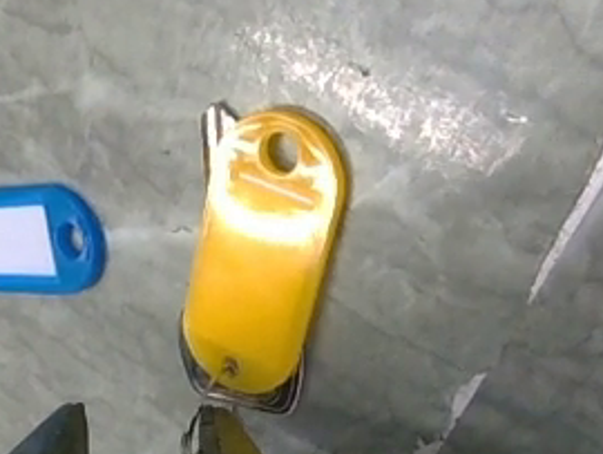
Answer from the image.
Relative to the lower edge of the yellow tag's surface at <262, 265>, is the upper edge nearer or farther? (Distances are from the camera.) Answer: Nearer
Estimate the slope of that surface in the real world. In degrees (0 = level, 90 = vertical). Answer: 5 deg
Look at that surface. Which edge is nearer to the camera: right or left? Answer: The right edge
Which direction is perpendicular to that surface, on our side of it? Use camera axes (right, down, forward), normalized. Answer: (-0.44, 0.25, -0.86)
